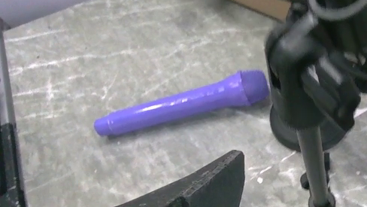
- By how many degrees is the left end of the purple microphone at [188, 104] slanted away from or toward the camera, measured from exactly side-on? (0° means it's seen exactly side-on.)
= 20 deg away
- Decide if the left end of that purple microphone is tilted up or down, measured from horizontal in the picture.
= down
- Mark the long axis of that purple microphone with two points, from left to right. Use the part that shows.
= [94, 130] and [267, 82]
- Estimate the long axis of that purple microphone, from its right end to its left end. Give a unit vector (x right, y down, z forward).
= (-0.90, 0.28, 0.34)
